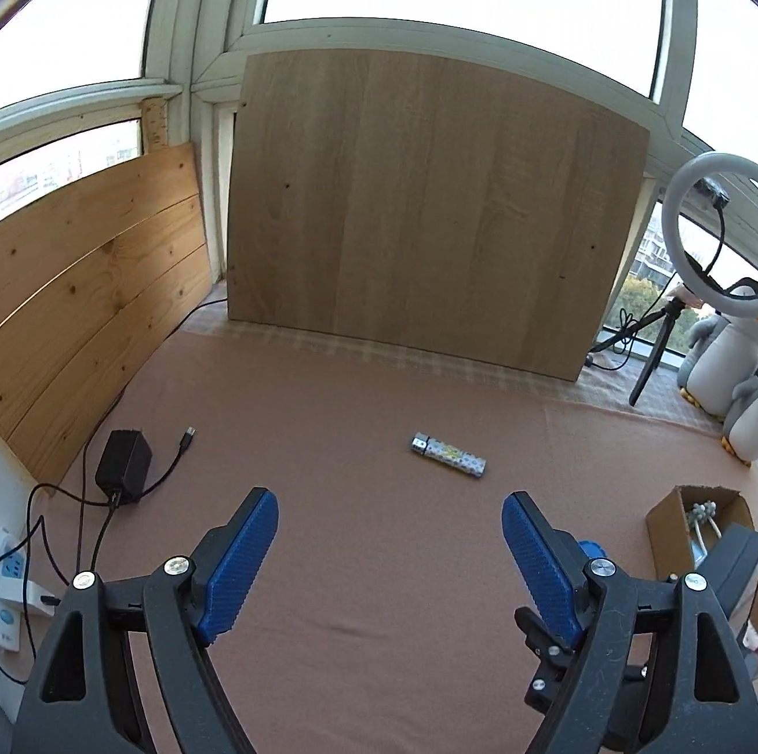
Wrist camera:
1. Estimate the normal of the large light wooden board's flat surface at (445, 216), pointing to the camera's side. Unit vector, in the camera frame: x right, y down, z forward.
(-0.13, 0.50, -0.86)
